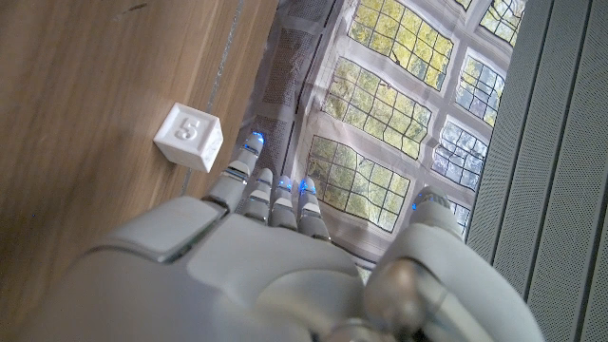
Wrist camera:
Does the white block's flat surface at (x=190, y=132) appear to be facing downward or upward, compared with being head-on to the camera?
Upward
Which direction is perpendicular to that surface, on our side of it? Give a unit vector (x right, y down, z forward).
(0.19, -0.38, -0.90)
